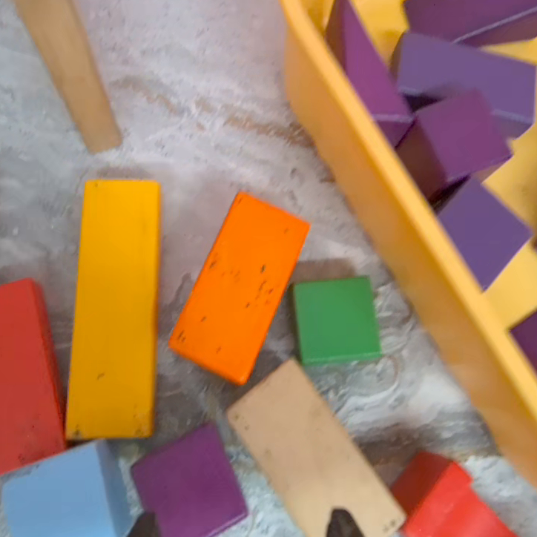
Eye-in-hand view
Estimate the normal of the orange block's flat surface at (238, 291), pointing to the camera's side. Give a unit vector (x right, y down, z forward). [0.11, -0.23, -0.97]
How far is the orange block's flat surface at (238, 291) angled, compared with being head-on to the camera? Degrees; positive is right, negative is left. 3
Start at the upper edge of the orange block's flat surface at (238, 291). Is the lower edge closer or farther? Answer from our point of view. Closer
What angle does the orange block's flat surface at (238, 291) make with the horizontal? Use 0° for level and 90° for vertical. 1 degree
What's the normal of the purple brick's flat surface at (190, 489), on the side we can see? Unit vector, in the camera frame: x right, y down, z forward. [0.10, -0.22, -0.97]
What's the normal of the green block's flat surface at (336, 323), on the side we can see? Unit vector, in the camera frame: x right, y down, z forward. [0.10, -0.23, -0.97]
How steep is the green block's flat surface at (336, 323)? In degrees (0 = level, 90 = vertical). 0 degrees
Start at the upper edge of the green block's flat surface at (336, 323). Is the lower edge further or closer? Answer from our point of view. Closer
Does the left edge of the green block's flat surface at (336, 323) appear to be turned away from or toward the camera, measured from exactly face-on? Toward the camera
